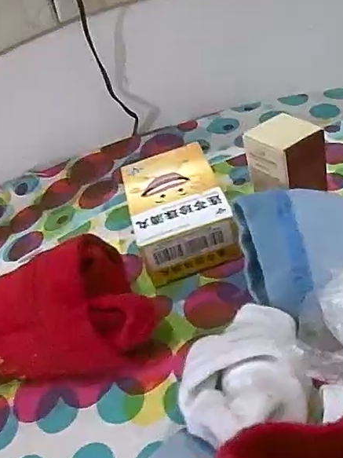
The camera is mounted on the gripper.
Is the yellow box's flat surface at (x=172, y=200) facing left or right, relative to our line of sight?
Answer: left
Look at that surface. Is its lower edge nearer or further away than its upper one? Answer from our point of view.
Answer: nearer
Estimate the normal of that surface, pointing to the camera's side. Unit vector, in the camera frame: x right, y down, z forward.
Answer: [-0.25, -0.74, -0.62]
